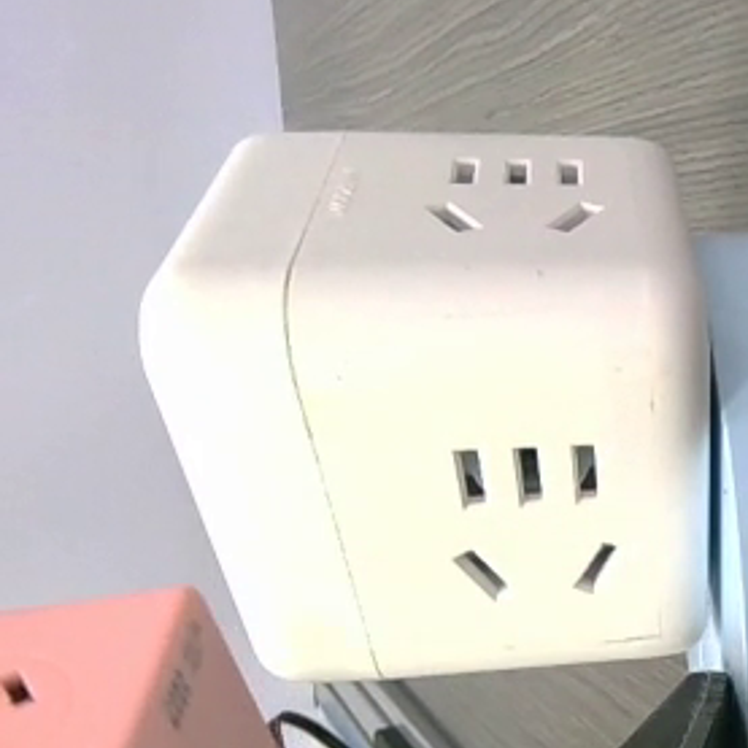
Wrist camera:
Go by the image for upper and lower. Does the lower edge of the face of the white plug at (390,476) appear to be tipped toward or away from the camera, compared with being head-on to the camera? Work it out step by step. Normal (right, down, forward): (-0.18, 0.47, -0.87)
Result: Away from the camera
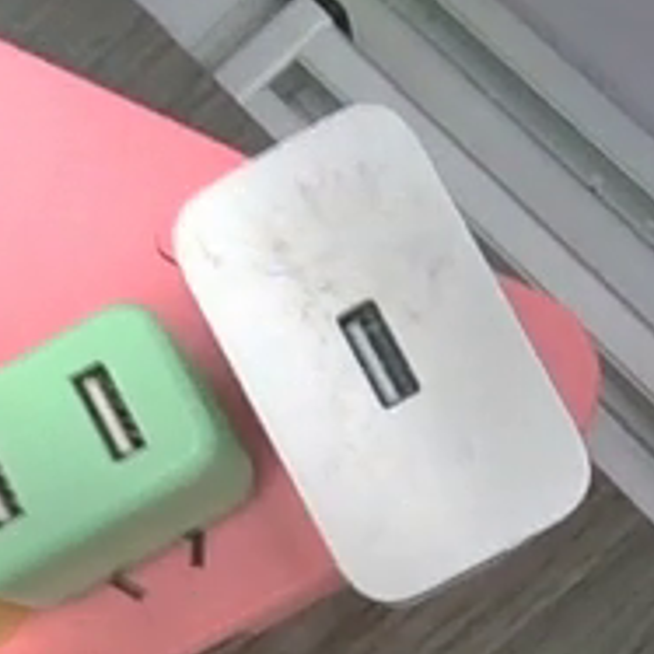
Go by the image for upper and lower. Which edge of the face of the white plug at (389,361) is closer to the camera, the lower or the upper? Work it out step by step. Normal (right, down, forward): (-0.02, -0.25, -0.97)
Result: The lower edge
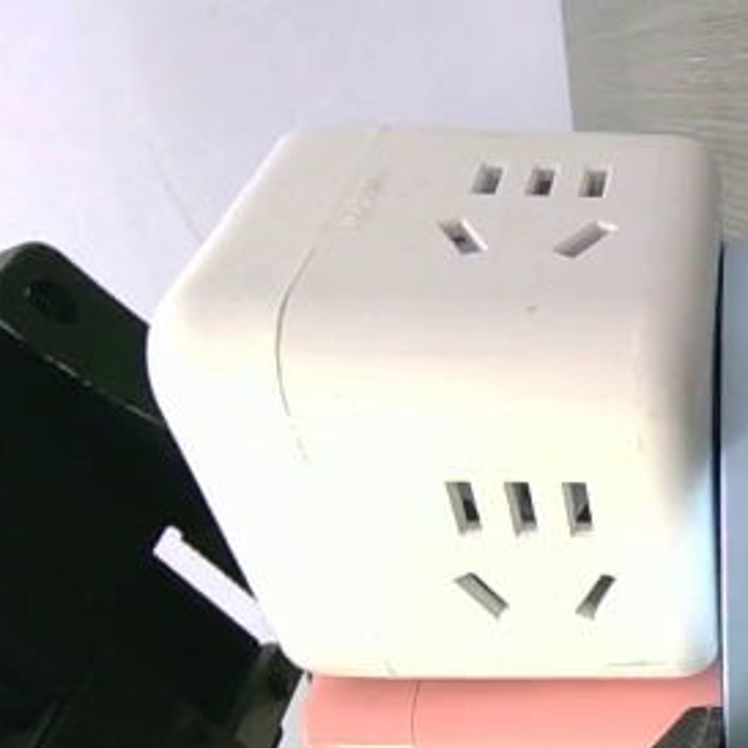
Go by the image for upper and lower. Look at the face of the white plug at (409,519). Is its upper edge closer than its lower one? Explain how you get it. Normal (right, down, forward): (-0.25, 0.52, -0.82)
Result: Yep
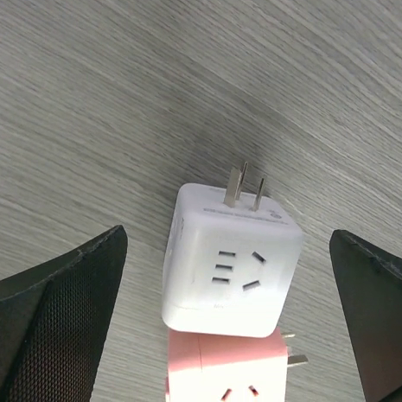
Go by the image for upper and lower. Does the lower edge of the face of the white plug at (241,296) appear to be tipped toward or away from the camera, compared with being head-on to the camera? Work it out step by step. Normal (right, down, forward): (0.08, 0.31, -0.95)
Result: Away from the camera
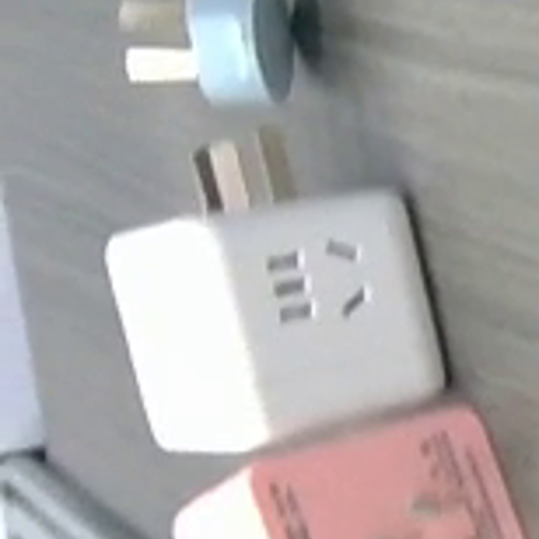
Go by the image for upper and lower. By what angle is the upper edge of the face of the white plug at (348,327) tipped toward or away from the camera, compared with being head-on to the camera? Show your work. Normal (right, down, forward): (0.31, -0.08, -0.95)
Result: 3 deg away from the camera
